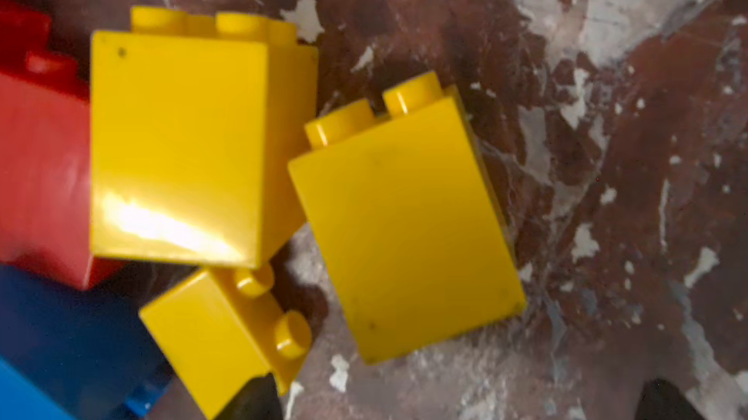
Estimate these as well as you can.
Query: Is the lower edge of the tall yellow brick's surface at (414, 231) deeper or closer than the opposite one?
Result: Deeper
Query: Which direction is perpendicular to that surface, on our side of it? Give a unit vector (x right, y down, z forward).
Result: [-0.18, 0.28, -0.94]
